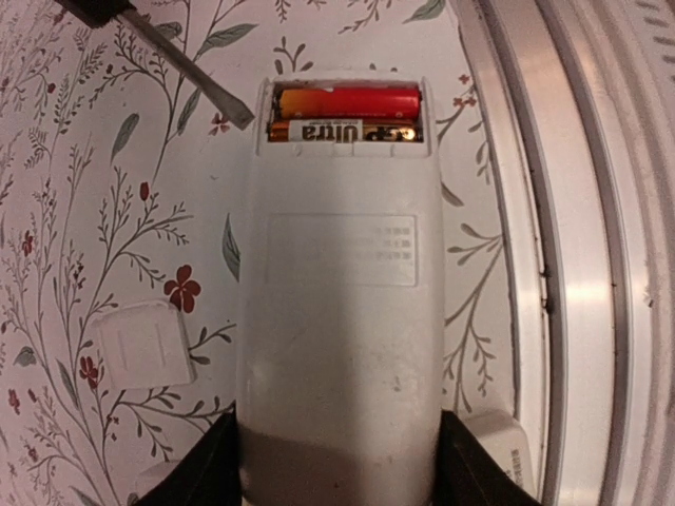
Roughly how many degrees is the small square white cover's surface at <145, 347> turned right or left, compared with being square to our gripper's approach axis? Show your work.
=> Normal (right, down, forward): (-0.18, -0.09, -0.98)
Fingers: (0.00, -0.44, 0.90)
Result: 12° left
